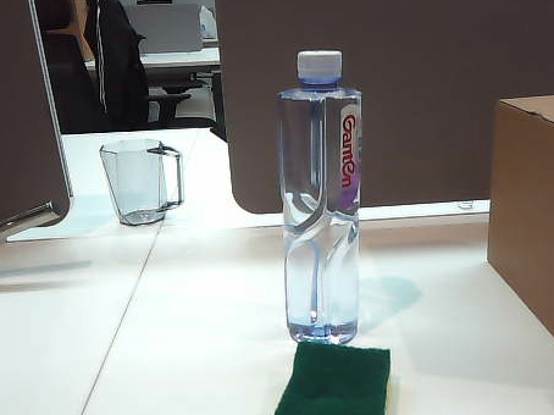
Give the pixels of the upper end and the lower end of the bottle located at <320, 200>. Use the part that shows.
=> <314, 51> and <325, 342>
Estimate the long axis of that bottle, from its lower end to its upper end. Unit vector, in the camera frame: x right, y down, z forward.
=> [-0.07, -0.94, -0.34]
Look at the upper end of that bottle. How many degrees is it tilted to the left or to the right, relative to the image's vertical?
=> Left by 2 deg
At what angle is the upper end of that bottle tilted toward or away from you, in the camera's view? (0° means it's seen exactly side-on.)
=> Toward by 20 deg
